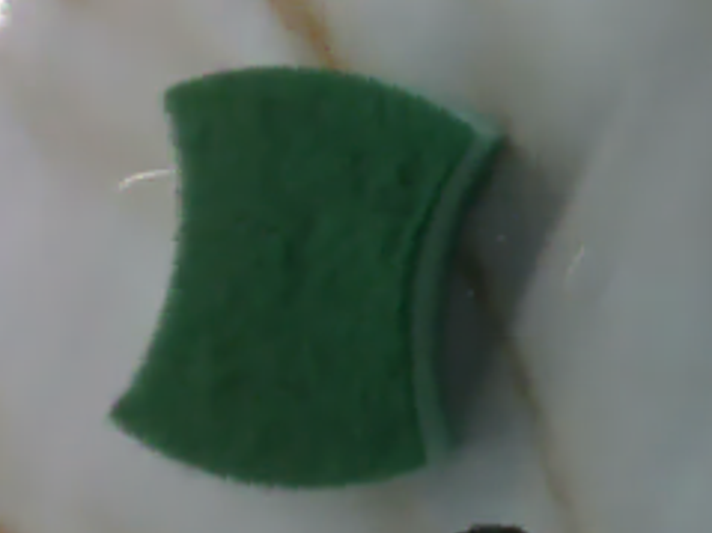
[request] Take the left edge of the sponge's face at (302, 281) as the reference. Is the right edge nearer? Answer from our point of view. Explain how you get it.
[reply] Normal (right, down, forward): [-0.36, 0.01, -0.93]
Result: yes
